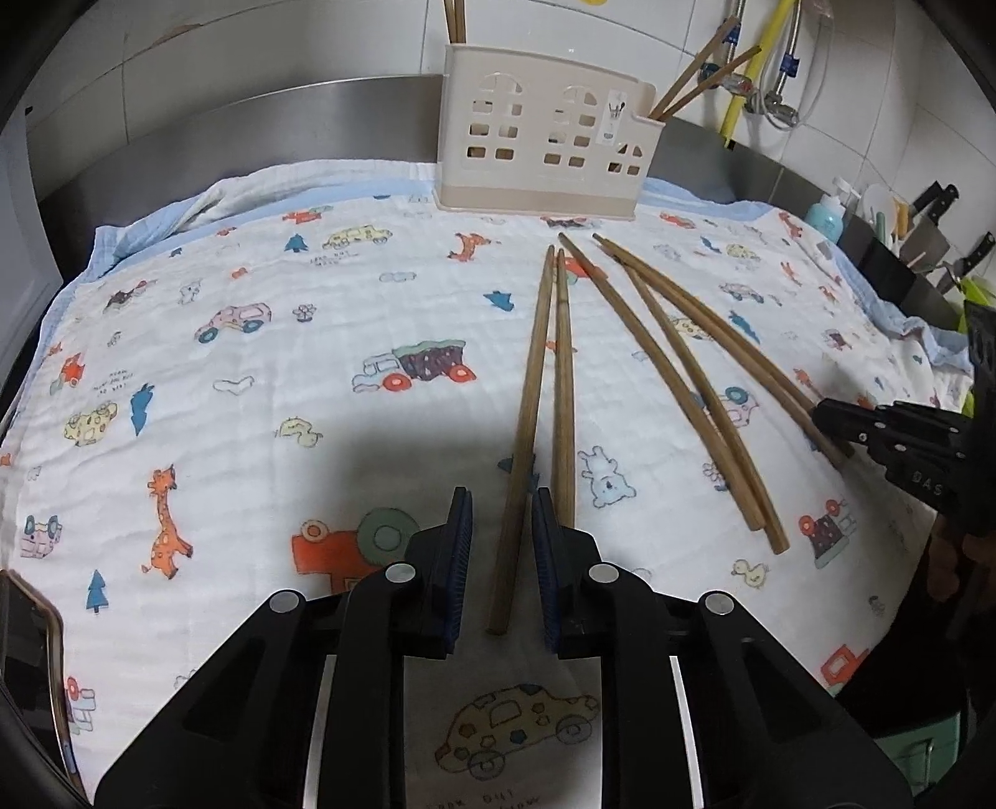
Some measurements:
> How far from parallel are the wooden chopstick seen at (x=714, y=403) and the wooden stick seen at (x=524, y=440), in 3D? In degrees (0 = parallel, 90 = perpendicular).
18 degrees
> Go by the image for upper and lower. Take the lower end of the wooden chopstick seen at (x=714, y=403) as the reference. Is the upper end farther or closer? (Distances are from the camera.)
farther
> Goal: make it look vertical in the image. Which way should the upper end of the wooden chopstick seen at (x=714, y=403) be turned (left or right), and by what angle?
turn it right by 29 degrees
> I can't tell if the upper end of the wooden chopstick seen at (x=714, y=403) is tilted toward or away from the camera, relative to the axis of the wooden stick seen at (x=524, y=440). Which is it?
toward
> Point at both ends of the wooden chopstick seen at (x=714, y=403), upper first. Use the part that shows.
(x=623, y=265) and (x=784, y=551)
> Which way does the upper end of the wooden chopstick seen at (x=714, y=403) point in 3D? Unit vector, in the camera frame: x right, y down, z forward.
x=-0.16, y=-0.78, z=0.61
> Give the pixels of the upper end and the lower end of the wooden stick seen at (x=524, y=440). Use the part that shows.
(x=549, y=245) and (x=495, y=633)
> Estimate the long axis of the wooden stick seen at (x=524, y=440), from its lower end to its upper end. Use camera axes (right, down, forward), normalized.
x=0.16, y=-0.76, z=0.63
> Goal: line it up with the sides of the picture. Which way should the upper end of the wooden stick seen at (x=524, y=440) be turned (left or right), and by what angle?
turn it left by 8 degrees
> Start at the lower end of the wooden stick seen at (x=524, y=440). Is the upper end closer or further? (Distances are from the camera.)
further
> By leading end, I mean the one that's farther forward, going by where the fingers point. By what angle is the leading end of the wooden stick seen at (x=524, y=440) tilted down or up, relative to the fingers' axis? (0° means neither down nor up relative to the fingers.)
up by 35 degrees
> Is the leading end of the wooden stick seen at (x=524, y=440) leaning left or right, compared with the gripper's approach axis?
right
